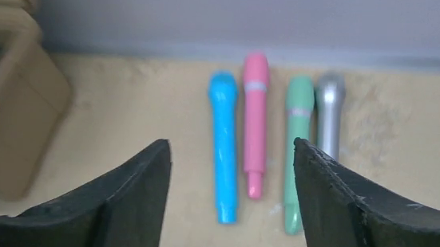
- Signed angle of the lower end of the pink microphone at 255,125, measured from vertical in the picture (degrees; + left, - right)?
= 1
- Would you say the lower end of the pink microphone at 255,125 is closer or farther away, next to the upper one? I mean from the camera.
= Closer.
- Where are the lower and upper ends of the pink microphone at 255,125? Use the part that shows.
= 254,198 and 256,52
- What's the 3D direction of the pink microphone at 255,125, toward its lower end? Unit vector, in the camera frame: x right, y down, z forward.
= x=-0.06, y=0.92, z=-0.38
